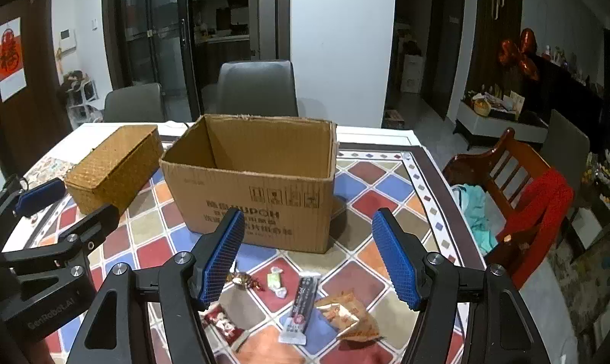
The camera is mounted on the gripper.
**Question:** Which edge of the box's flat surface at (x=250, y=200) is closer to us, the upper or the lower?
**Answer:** upper

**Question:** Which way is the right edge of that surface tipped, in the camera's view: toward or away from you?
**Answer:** toward

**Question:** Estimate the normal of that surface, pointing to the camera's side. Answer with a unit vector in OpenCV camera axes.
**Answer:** (-0.13, 0.66, -0.74)

